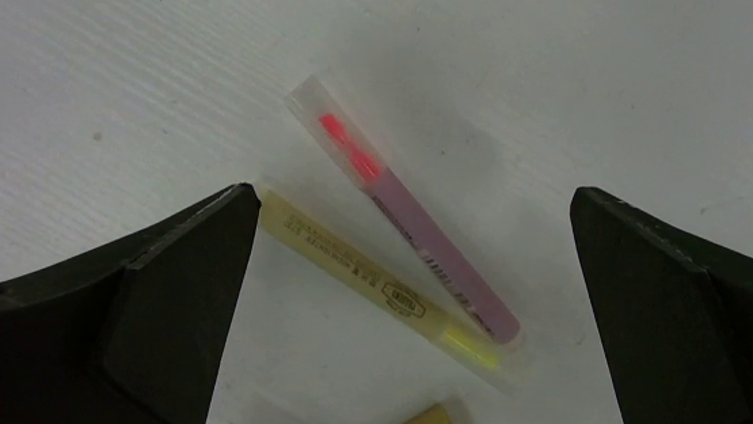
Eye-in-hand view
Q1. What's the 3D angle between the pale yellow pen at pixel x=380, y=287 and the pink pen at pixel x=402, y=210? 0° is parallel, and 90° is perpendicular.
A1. 13 deg

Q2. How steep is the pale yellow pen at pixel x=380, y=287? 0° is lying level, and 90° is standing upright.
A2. 0 deg

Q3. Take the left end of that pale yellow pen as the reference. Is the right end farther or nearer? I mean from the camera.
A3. Farther

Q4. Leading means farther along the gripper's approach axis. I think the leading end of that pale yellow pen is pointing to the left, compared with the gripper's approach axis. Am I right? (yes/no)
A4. Yes

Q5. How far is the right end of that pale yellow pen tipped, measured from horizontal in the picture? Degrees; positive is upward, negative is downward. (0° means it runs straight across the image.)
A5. -35

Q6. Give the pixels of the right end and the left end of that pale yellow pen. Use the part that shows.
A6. x=515, y=379 and x=253, y=199

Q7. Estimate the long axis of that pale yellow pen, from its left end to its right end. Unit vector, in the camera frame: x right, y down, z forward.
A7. [0.79, 0.57, 0.23]

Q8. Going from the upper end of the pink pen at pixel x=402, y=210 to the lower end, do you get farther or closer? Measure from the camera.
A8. Farther

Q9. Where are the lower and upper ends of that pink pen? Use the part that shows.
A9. x=514, y=342 and x=298, y=86

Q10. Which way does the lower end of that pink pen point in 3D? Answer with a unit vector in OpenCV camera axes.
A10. [0.64, 0.73, 0.24]

